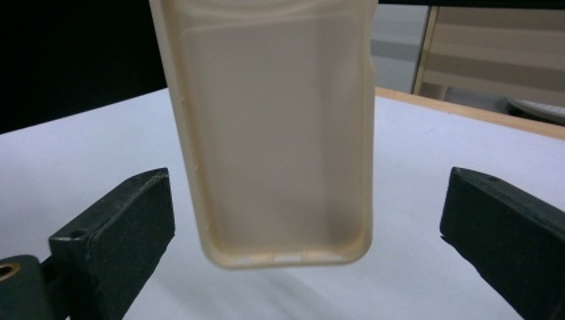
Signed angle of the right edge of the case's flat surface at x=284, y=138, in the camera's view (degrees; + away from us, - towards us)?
-4
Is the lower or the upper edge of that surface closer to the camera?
upper
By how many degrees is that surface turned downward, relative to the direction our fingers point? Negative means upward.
-1
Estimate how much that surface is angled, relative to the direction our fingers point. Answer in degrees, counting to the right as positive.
-4
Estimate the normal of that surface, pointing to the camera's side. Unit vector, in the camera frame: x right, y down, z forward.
(-0.07, 0.30, -0.95)
